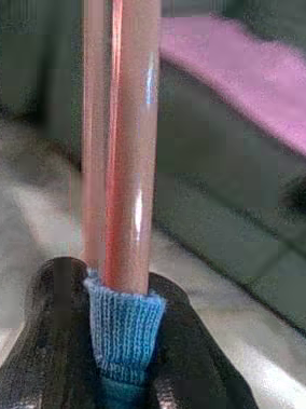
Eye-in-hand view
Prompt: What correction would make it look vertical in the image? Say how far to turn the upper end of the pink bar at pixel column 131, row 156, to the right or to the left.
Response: Turn it left by 2 deg

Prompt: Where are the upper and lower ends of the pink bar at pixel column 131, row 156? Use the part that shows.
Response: column 138, row 0 and column 125, row 291

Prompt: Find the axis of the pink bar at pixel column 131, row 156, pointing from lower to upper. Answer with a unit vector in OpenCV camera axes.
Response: x=0.04, y=-1.00, z=-0.05

